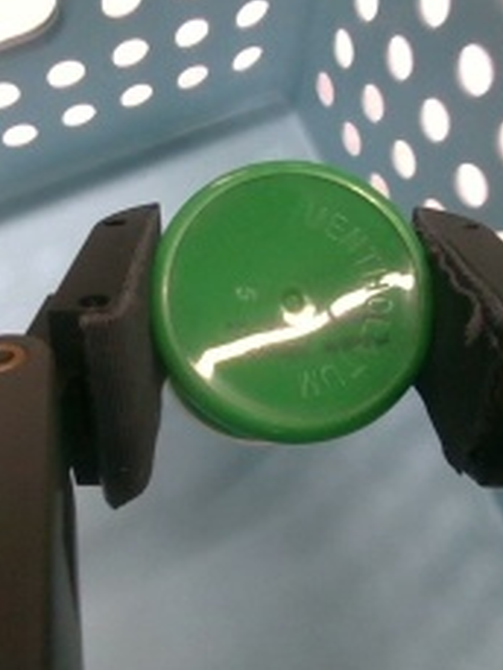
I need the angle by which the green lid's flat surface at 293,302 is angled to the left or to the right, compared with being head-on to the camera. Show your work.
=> Normal (right, down, forward): x=0.07, y=-0.23, z=-0.97
Result: 8 degrees to the right
